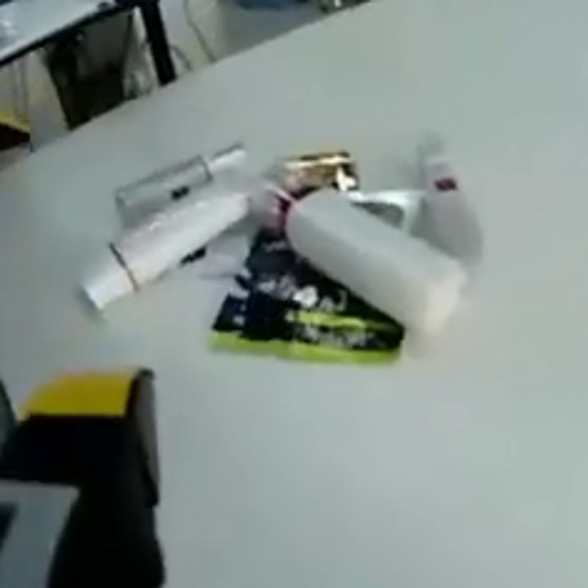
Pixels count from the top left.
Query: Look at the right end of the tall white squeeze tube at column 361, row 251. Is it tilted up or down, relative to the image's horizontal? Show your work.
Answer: Ends: right column 454, row 309; left column 269, row 191
Result: Down
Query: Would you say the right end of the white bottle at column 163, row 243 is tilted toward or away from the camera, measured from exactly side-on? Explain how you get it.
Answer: Ends: right column 245, row 189; left column 84, row 296
Axis, left to right (right, down, forward): [0.75, -0.60, 0.29]
Result: Away
